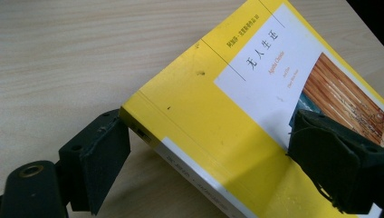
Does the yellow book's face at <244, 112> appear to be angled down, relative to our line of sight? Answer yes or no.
No

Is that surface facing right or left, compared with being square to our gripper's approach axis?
Right

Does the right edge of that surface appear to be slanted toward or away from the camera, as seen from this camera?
Away

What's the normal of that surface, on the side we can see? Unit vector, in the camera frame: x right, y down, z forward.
(0.36, -0.31, -0.88)

